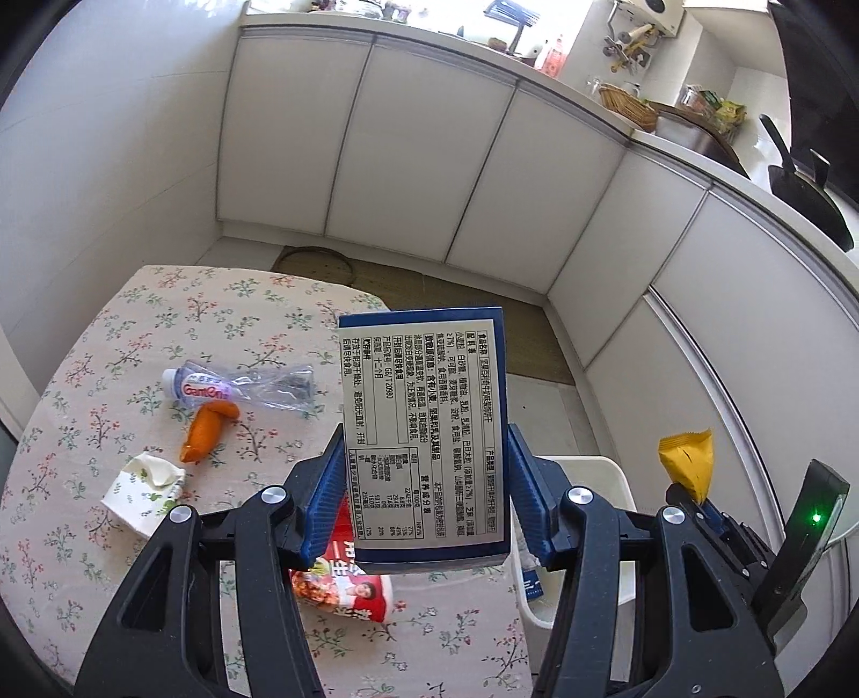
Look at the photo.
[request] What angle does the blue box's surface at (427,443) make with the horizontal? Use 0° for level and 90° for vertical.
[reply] 41°
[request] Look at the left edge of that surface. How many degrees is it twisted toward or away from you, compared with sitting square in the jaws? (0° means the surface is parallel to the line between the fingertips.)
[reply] 1° away from me
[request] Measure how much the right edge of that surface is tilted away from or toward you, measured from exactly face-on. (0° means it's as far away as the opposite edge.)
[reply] 0°
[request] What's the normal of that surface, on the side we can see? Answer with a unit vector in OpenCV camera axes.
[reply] (0.01, -0.12, -0.99)
